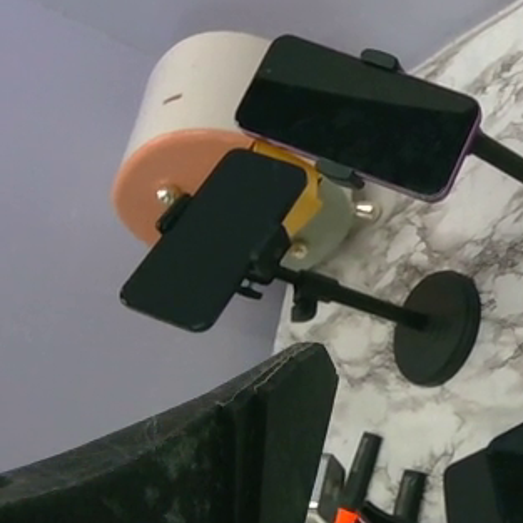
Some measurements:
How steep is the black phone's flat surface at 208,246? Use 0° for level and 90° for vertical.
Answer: 46°
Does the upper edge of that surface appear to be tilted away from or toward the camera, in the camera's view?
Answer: Away from the camera
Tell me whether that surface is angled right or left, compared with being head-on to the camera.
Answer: Left
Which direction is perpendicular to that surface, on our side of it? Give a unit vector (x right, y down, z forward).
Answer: x=-0.29, y=-0.49, z=-0.82
